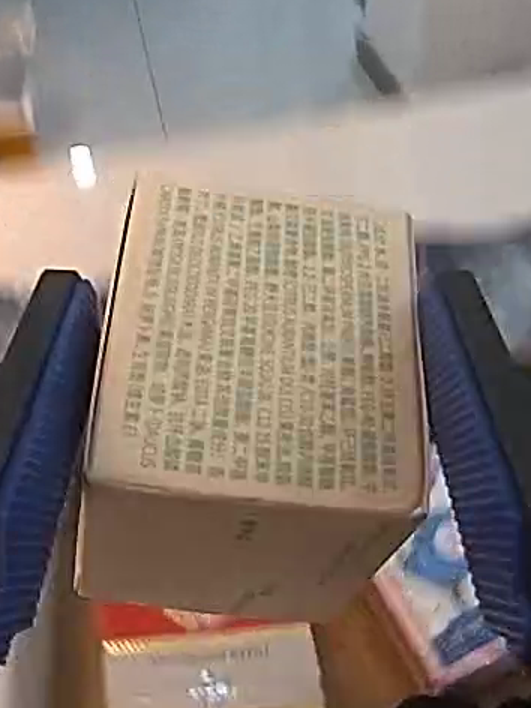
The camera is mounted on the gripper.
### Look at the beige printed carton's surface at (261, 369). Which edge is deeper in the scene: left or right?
the right edge

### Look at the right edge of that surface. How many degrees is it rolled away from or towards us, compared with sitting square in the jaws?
away from us by 8 degrees

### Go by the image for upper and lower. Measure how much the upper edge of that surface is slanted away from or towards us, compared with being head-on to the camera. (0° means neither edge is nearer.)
away from us by 30 degrees

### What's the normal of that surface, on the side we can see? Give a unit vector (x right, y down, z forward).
(0.16, -0.51, -0.84)

